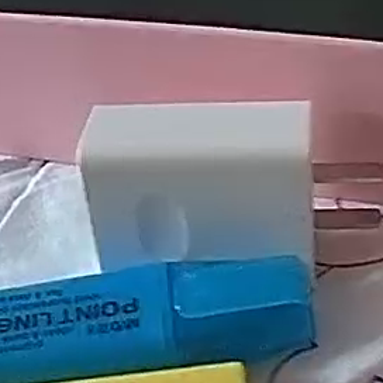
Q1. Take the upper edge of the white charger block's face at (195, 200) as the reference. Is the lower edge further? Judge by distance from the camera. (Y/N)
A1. Y

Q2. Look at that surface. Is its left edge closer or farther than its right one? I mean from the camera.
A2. Farther.

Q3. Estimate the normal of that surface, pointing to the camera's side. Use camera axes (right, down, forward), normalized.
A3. [-0.13, 0.52, -0.84]

